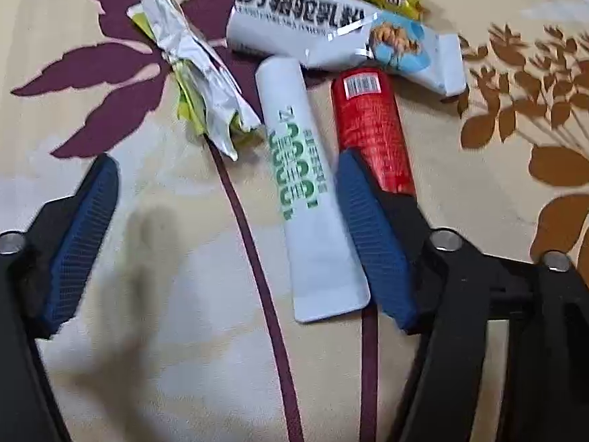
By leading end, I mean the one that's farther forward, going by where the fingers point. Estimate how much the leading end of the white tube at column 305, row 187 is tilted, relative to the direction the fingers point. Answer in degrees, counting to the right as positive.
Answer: -8
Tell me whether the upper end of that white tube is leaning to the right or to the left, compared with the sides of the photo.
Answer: to the left
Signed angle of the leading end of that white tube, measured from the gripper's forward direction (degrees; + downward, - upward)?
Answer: -33
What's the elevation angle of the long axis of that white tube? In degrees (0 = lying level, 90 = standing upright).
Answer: 2 degrees
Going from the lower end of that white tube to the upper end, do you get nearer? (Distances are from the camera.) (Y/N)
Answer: N
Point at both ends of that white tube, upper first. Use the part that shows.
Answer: column 273, row 57 and column 334, row 316
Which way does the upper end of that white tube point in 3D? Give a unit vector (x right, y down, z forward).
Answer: [-0.20, -0.94, 0.28]
